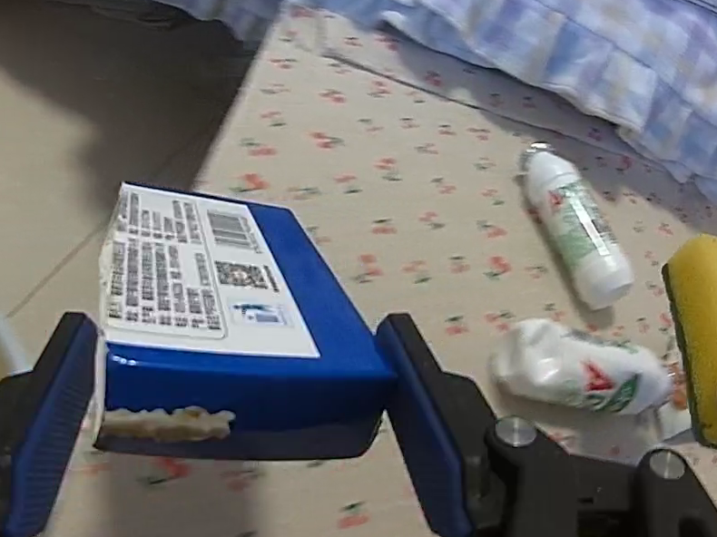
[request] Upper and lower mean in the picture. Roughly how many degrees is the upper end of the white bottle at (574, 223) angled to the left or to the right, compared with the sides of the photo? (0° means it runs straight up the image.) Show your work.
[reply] Ends: upper (530, 145); lower (614, 302)
Result: 28 degrees to the left
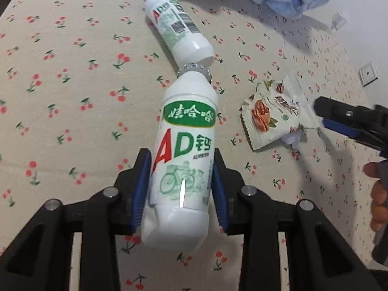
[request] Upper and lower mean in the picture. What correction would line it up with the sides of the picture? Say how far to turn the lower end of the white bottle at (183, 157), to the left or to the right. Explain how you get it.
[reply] Ends: lower (171, 249); upper (194, 63)
Result: turn it 7 degrees to the right
